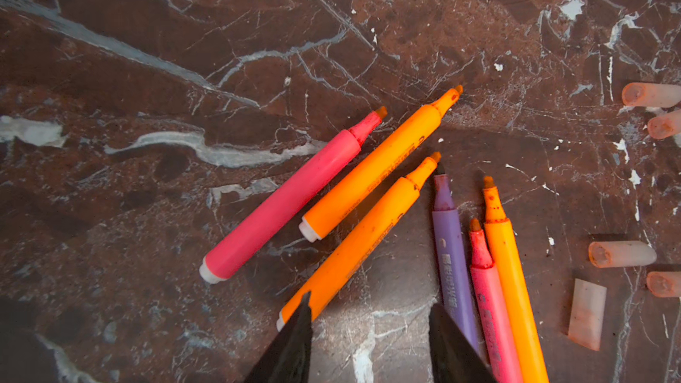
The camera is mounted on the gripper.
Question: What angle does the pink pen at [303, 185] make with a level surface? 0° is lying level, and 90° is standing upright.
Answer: 1°.

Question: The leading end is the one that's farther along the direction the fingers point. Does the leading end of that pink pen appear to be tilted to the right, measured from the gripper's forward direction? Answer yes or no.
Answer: Yes.

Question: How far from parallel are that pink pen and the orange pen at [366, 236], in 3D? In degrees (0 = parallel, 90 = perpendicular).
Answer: 5°.

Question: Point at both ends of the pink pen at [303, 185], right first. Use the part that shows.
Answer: [385, 108] and [205, 280]

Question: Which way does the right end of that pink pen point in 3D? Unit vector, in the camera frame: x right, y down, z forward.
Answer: (0.73, -0.68, 0.03)

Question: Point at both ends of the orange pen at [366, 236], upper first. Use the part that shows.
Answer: [438, 152] and [282, 334]

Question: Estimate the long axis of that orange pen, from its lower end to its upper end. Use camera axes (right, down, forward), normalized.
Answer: (0.70, -0.71, 0.10)

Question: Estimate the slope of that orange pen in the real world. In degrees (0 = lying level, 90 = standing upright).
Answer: 3°.

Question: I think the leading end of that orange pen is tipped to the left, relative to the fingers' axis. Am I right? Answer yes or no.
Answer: No.

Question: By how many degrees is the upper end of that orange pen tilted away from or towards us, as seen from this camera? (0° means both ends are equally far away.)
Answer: 4° away from us.

